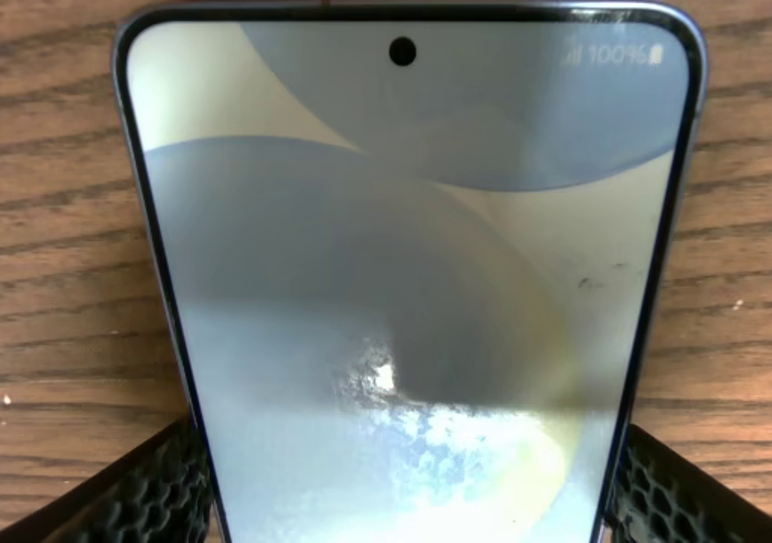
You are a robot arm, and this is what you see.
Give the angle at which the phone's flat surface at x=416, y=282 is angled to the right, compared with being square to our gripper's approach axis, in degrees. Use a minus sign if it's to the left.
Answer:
-1
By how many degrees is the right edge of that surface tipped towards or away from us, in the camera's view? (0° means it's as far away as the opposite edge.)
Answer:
towards by 1 degree
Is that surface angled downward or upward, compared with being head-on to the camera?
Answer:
down
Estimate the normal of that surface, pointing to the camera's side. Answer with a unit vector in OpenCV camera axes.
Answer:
x=-0.08, y=0.38, z=-0.92
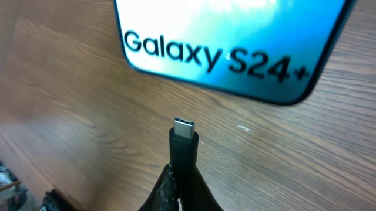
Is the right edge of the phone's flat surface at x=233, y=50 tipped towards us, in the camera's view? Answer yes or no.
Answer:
yes
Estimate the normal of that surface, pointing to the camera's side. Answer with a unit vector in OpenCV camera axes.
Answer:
x=-0.40, y=0.48, z=-0.78
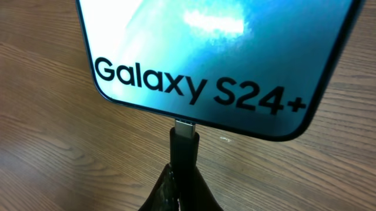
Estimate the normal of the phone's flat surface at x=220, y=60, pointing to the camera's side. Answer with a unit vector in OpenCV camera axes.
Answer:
x=-0.27, y=0.43, z=-0.86
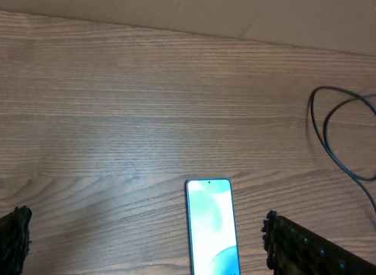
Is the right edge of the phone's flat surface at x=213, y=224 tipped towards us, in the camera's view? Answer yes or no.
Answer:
no
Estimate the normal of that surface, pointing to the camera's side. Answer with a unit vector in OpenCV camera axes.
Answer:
x=0.37, y=-0.22, z=-0.90
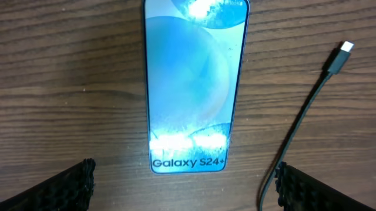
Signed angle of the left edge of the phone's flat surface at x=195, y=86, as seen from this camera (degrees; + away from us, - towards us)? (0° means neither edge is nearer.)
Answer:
-8
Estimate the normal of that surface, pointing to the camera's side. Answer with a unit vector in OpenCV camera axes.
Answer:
x=0.10, y=0.40, z=-0.91
